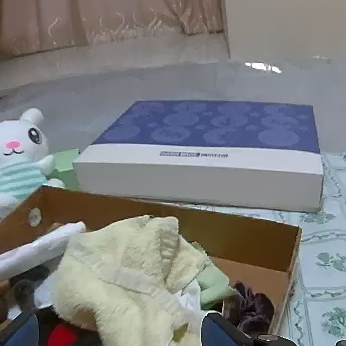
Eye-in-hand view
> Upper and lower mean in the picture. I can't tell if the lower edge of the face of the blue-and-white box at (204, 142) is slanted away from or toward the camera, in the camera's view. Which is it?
toward
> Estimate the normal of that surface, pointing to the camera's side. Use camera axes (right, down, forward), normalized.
[-0.10, -0.87, -0.48]
